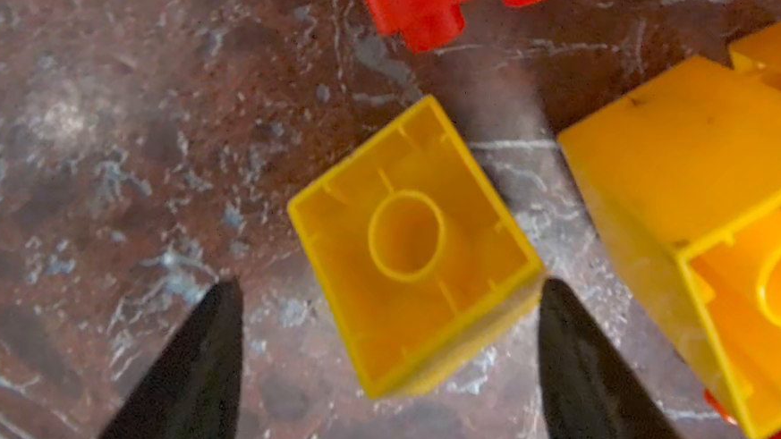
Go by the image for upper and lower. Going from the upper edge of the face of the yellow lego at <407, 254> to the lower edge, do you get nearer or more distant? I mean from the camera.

nearer

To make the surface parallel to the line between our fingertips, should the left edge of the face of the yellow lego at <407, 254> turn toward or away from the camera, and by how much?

turn it 18 degrees toward the camera

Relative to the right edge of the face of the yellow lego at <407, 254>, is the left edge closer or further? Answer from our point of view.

further

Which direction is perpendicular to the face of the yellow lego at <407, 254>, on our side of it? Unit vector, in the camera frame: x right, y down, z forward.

x=-0.29, y=-0.19, z=-0.94

